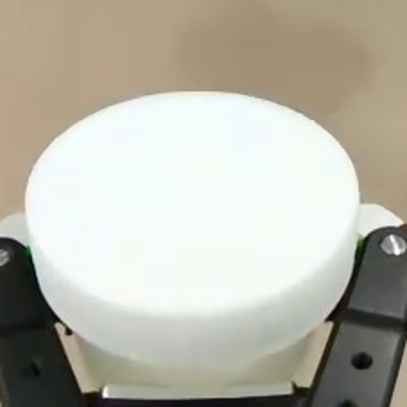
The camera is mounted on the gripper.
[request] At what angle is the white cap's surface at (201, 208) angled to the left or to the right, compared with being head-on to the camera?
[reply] To the left by 3°
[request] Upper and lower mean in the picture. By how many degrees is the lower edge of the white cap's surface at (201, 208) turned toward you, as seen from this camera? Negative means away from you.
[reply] 43
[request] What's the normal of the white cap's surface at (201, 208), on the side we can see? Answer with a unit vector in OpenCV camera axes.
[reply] (-0.04, -0.69, -0.73)
